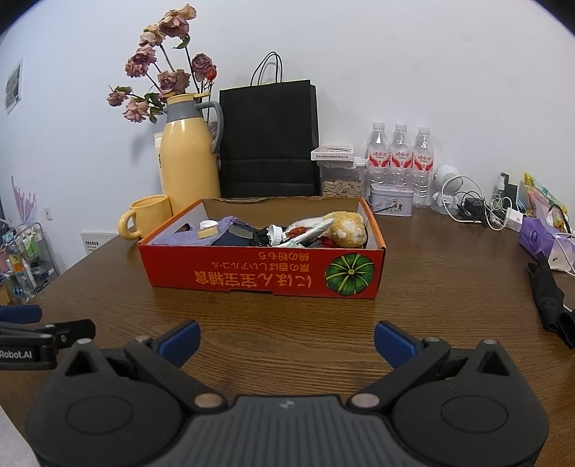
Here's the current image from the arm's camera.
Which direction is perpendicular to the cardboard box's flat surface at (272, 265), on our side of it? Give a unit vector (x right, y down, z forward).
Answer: x=-0.15, y=0.44, z=-0.89
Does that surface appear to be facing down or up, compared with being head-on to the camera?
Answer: Down.
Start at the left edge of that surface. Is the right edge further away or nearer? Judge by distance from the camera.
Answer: Nearer.
